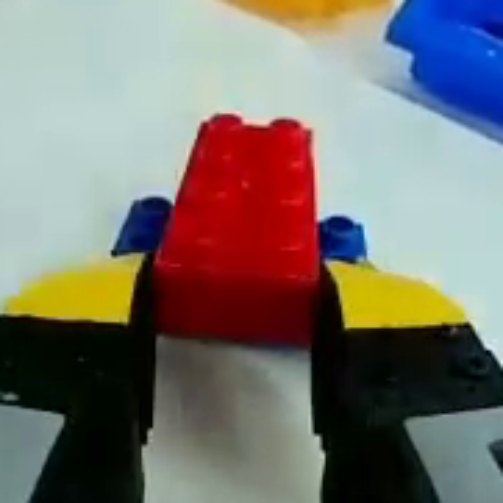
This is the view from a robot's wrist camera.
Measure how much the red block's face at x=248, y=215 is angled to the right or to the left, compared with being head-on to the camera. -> To the left by 3°.
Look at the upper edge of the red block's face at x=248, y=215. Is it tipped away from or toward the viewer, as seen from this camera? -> Away from the viewer.
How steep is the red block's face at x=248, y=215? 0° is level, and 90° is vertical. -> 13°.
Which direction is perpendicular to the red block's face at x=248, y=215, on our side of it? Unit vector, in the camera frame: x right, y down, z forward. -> [-0.03, -0.71, -0.70]
